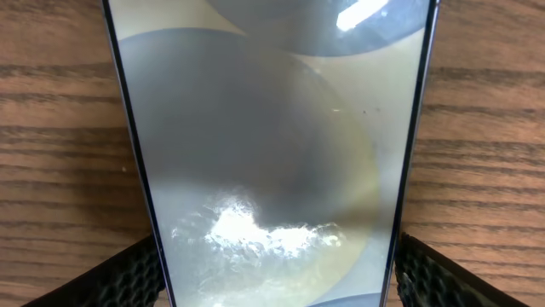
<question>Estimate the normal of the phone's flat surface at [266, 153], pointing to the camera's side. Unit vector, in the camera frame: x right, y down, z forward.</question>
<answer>(0.01, 0.33, -0.94)</answer>
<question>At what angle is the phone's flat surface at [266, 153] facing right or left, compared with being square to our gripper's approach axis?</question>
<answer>Right by 1 degree</answer>
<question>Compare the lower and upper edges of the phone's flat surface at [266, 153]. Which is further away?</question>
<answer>The lower edge</answer>
